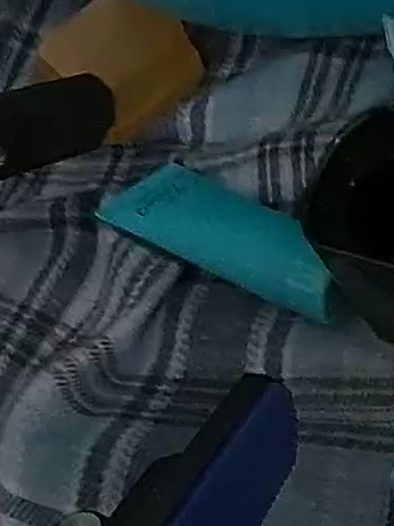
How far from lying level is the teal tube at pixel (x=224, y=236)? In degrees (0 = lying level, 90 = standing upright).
1 degree
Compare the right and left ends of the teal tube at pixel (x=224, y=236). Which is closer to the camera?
The right end
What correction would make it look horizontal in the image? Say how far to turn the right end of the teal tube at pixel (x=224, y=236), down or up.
Turn it 27 degrees up
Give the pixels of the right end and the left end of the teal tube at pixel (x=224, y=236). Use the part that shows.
(x=340, y=292) and (x=111, y=176)
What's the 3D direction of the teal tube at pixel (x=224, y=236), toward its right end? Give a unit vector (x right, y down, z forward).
x=0.67, y=0.35, z=-0.66
